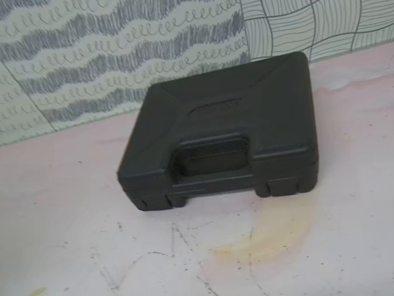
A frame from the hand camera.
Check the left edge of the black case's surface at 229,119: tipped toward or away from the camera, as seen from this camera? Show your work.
Normal (right, down, forward): (-0.30, -0.75, -0.58)
Result: Away
